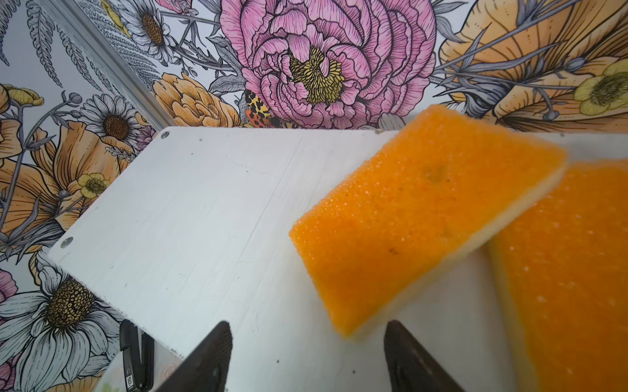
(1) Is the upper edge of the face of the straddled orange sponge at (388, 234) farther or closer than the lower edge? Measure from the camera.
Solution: Farther
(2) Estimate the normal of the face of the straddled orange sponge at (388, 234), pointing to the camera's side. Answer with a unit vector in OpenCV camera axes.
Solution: x=-0.36, y=-0.56, z=-0.75
